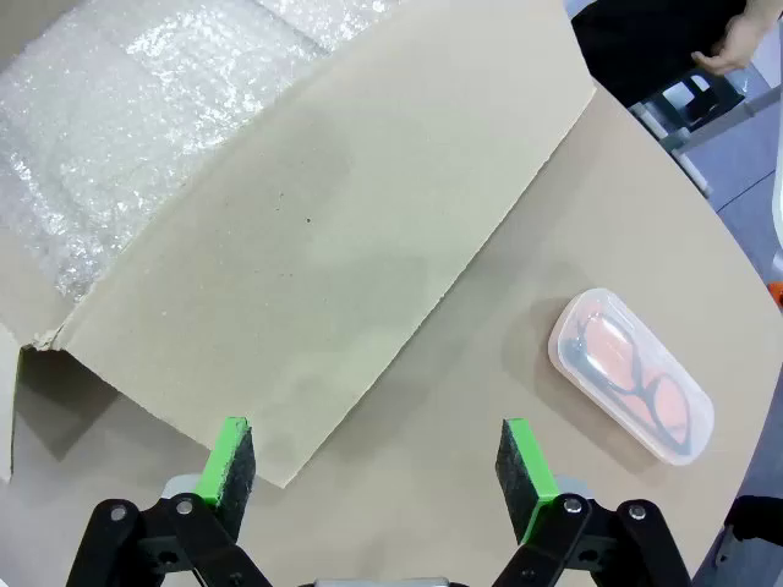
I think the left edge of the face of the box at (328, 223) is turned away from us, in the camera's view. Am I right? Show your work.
Normal (right, down, forward): (0.59, 0.29, -0.76)
Result: no
